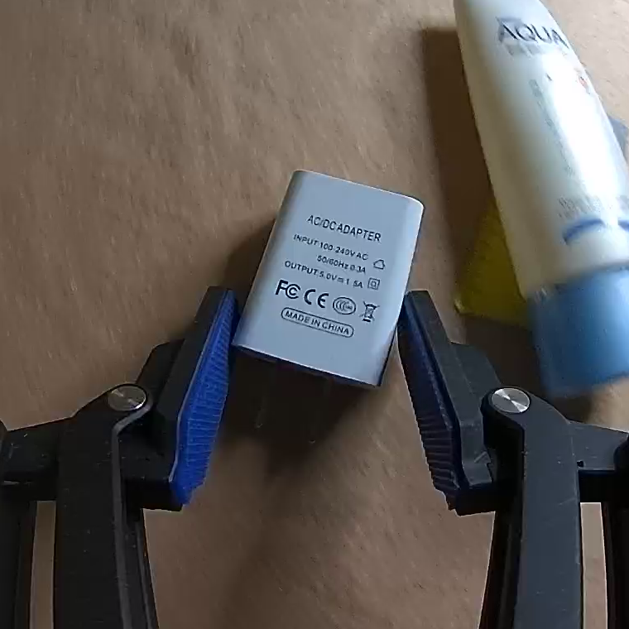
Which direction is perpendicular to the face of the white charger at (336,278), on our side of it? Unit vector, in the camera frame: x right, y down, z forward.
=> [-0.02, -0.18, -0.98]
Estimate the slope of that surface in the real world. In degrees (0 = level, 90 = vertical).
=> 8°.
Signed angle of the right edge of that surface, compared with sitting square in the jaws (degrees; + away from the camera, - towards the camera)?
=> -2
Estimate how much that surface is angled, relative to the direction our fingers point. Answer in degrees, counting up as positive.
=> 43
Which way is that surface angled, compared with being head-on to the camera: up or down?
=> Up.
